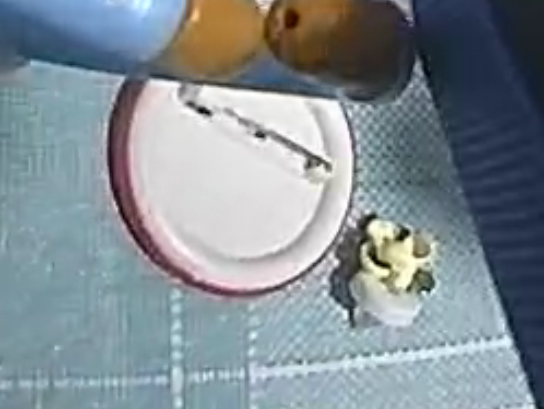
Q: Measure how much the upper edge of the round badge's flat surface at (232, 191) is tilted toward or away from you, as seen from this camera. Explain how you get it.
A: Normal (right, down, forward): (0.59, -0.08, -0.80)
Result: away from me by 6°
